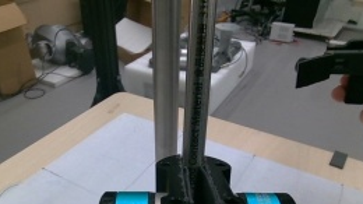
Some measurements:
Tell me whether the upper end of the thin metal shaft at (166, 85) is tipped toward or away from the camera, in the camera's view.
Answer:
Toward.
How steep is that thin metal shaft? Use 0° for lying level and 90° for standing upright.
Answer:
88 degrees.
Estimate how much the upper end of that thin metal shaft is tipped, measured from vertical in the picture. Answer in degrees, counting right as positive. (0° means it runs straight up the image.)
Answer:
0
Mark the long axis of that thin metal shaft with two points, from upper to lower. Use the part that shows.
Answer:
(167, 0) and (165, 160)
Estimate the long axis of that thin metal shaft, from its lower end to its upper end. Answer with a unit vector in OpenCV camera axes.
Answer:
(0.03, -0.91, -0.42)
